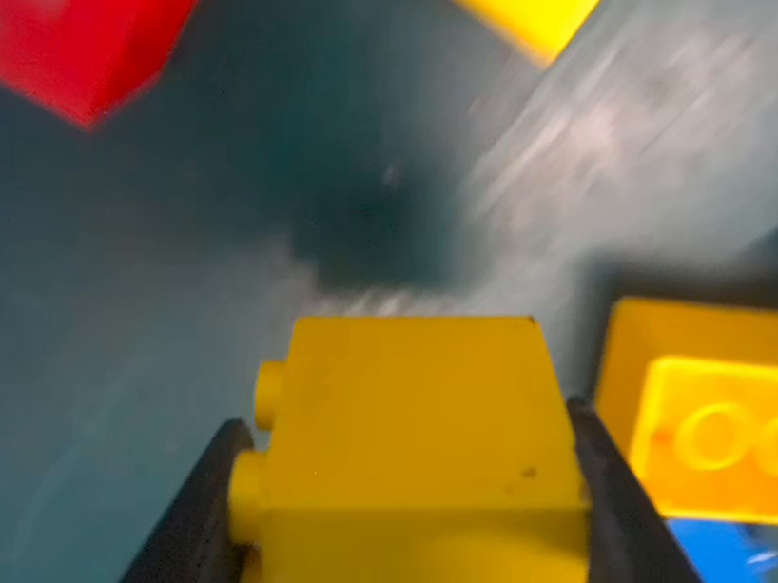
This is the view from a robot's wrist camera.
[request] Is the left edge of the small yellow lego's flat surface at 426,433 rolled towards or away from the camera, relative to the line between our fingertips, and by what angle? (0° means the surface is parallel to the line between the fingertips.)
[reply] towards by 1°
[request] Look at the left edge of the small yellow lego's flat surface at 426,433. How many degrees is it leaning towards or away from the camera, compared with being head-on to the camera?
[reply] towards by 3°
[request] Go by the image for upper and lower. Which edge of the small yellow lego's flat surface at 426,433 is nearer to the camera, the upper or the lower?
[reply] lower
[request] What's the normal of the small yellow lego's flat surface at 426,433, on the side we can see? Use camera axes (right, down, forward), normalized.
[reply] [0.01, -0.82, -0.58]
